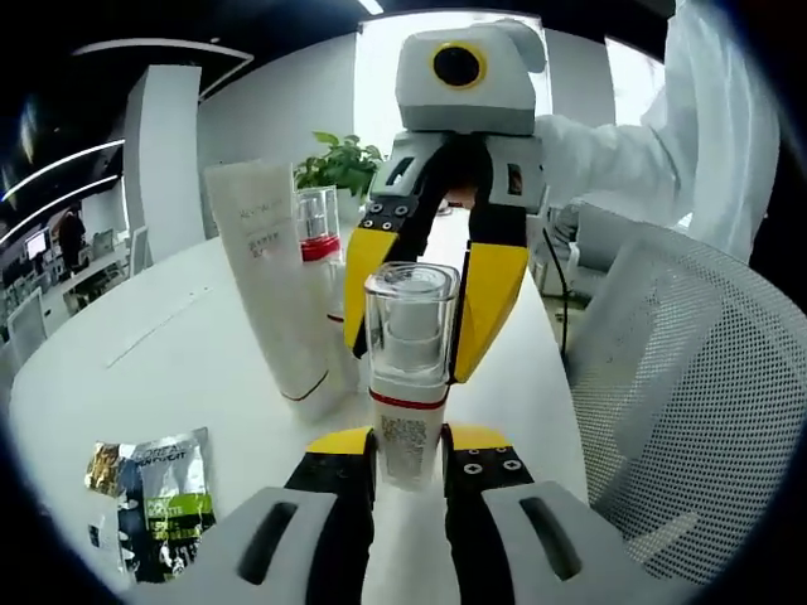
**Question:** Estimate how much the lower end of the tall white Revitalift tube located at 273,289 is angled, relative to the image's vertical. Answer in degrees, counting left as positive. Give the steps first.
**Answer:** Ends: lower 319,417; upper 250,156
Result: -15

